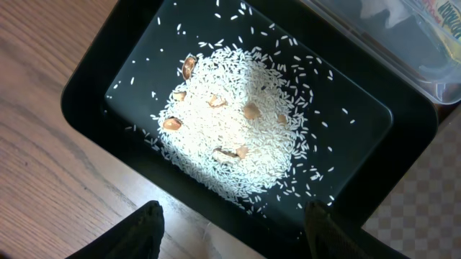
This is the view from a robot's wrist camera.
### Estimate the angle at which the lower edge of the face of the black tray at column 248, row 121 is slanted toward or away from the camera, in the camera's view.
4° away from the camera

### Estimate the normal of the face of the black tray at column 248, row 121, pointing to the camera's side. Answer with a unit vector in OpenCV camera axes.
(-0.02, 0.10, -0.99)

